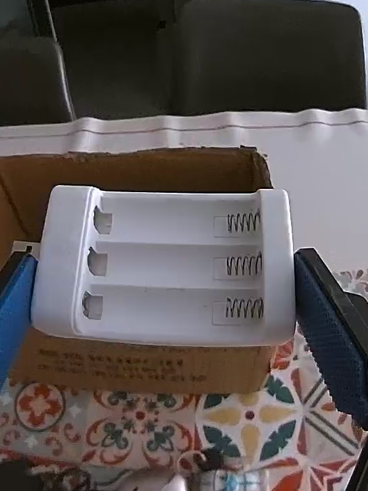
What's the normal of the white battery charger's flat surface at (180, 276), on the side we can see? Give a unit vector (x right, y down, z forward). [-0.05, -0.22, -0.98]
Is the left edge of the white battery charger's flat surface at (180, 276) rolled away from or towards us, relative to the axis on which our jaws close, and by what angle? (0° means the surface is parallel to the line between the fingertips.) 6° away from us
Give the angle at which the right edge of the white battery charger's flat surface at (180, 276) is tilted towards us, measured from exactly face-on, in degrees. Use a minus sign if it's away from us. 3
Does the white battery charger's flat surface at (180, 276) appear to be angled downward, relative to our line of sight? no
